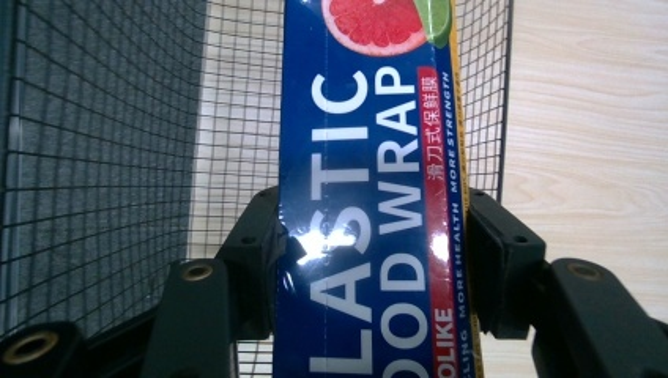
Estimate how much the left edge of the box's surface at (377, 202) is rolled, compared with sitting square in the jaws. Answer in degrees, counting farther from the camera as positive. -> 4
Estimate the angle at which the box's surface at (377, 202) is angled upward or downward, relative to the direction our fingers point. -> up by 29 degrees
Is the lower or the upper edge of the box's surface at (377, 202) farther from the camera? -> upper
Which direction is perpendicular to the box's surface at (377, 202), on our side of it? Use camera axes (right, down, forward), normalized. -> (-0.08, -0.19, -0.98)
